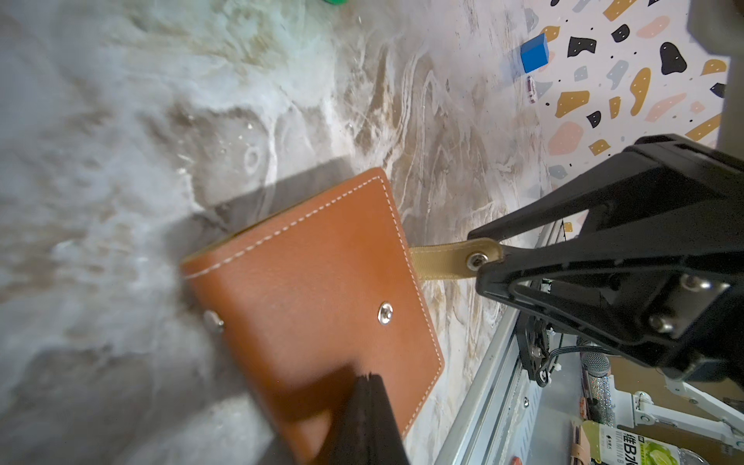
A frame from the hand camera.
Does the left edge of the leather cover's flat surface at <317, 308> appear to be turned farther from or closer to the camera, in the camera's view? closer
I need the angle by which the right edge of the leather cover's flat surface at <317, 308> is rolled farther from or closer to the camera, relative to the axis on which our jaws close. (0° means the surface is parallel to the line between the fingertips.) 45 deg farther
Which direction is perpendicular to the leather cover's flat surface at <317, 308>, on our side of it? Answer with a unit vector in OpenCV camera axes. [0.72, -0.08, -0.69]
